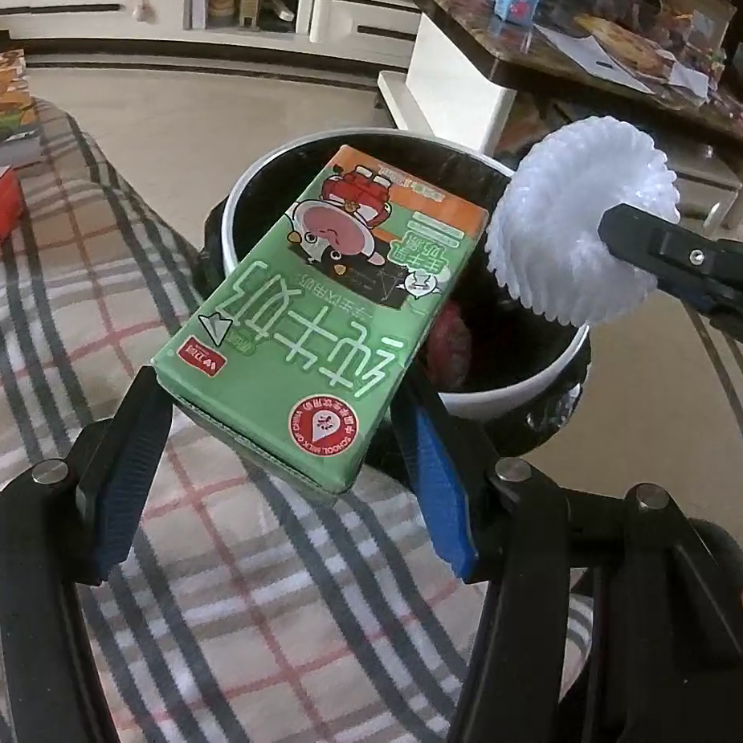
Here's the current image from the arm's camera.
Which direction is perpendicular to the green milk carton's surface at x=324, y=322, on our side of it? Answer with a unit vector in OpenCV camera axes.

[0.18, -0.42, -0.89]

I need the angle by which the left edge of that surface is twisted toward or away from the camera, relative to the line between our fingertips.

toward by 1 degree

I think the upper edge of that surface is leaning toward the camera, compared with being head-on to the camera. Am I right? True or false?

false

